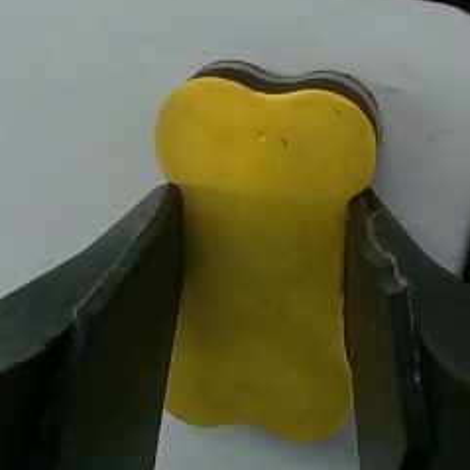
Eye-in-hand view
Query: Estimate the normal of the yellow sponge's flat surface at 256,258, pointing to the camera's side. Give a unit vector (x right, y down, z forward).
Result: x=-0.20, y=0.41, z=-0.89
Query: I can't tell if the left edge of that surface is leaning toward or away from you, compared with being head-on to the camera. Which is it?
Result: Away from me.
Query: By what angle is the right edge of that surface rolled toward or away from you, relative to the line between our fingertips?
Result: Toward me by 7 deg.
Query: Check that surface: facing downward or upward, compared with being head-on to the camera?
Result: Downward.
